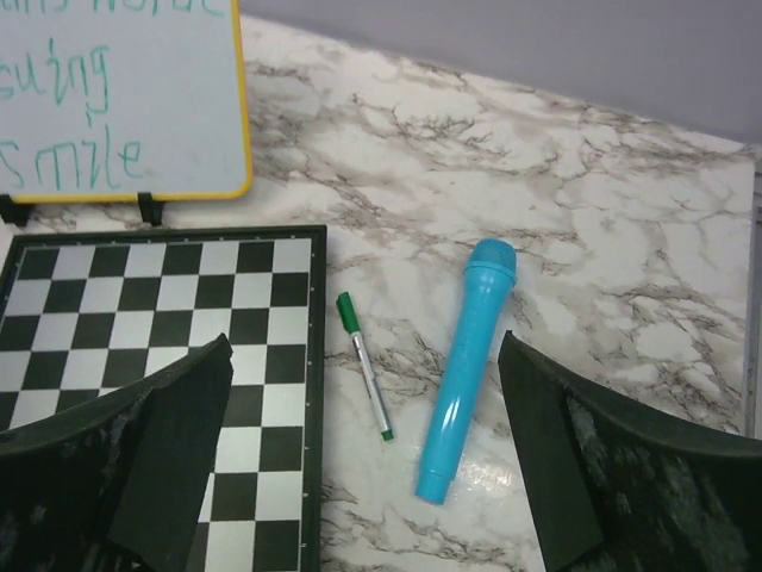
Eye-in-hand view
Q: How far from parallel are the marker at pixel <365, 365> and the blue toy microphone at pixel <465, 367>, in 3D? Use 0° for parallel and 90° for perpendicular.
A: 36°.
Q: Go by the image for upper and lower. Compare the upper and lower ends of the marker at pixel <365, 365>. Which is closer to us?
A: Lower.
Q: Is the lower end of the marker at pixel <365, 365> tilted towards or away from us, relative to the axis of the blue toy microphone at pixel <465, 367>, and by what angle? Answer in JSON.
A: {"direction": "towards", "degrees": 4}
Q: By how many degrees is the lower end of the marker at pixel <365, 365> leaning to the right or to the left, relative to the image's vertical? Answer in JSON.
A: {"direction": "right", "degrees": 18}
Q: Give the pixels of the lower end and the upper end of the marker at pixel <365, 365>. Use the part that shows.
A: <390, 440> and <341, 293>
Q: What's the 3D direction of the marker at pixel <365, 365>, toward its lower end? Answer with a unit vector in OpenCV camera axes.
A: x=0.32, y=0.87, z=-0.36
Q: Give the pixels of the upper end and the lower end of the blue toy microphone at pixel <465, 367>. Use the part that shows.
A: <496, 239> and <431, 502>
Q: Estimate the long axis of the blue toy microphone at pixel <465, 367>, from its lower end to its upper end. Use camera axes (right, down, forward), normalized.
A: x=0.29, y=-0.90, z=0.32
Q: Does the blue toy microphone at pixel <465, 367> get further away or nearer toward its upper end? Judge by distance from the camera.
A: Further away.
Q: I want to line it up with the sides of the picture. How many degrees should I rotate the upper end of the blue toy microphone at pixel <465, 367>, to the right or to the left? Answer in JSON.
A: {"turn": "left", "degrees": 14}
